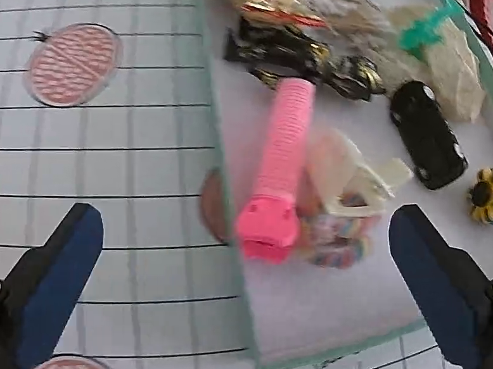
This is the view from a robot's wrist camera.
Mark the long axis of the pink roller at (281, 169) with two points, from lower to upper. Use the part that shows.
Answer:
(260, 260) and (300, 78)
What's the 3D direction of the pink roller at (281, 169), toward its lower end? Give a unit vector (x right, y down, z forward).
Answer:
[-0.23, 0.84, -0.50]
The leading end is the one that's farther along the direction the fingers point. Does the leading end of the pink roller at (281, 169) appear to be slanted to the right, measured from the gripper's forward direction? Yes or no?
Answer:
Yes
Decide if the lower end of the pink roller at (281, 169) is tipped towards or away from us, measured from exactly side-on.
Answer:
Towards us
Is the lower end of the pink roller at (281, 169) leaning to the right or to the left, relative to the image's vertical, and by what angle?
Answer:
To the left by 12 degrees
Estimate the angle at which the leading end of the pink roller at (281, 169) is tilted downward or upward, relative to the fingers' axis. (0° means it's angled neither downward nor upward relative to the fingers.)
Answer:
Upward by 32 degrees
